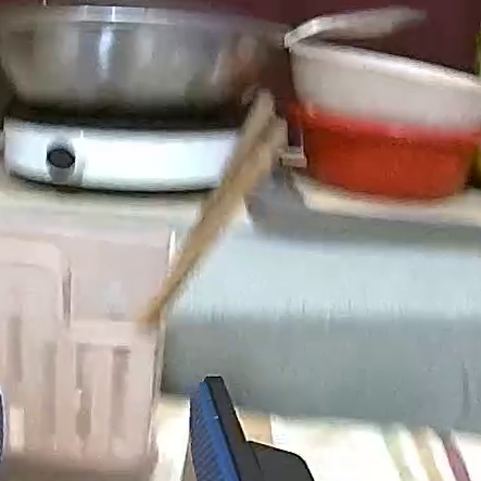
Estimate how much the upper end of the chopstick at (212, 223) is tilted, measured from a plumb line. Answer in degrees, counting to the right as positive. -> 26
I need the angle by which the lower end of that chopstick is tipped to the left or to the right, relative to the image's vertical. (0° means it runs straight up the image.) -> 33 deg left
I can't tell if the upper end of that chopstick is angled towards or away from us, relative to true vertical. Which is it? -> Towards
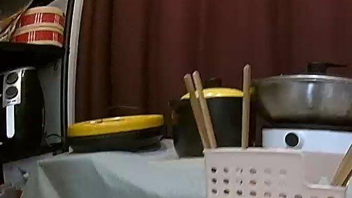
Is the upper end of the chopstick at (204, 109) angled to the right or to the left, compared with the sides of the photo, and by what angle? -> 14 deg left
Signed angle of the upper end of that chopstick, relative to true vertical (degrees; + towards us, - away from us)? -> 7
